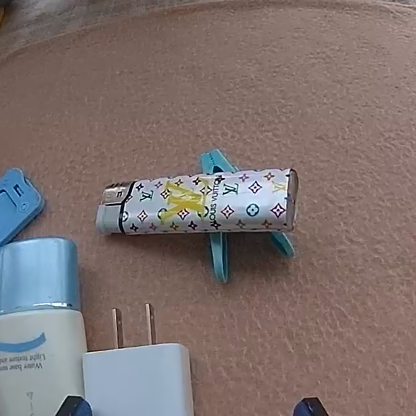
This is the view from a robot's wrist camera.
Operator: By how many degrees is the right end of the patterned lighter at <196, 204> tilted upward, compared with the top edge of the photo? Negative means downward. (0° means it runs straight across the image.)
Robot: 3
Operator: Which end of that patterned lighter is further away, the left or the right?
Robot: the left end
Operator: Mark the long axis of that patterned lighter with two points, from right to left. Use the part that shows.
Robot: <298, 200> and <95, 212>
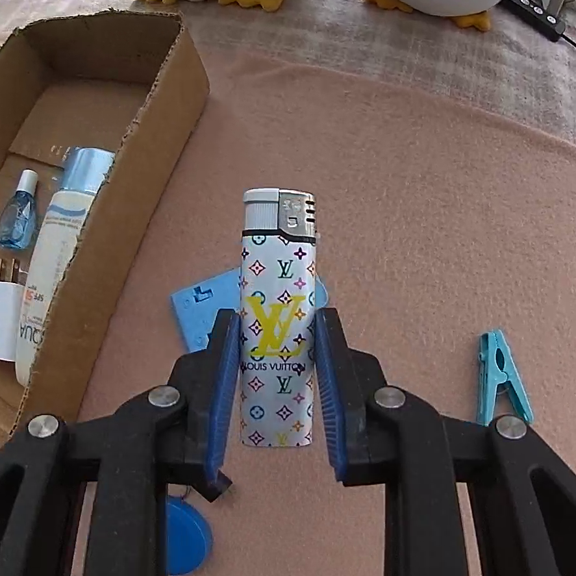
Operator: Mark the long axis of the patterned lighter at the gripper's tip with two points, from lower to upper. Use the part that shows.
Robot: <275, 448> and <280, 188>
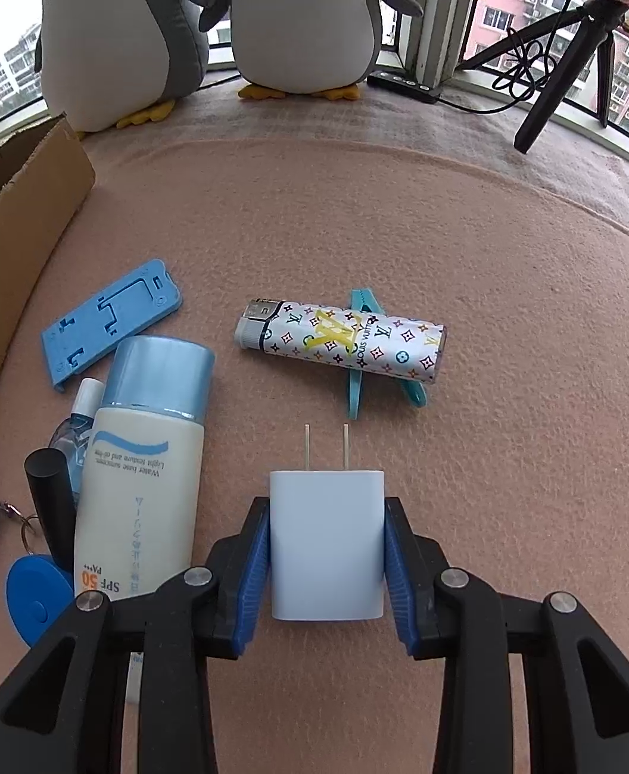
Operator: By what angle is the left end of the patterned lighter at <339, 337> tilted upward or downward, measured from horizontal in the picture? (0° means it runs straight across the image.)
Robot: 11° upward
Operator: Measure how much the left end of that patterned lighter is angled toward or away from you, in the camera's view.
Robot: 23° away from me
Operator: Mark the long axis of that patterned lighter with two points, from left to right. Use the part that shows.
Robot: <236, 320> and <441, 359>
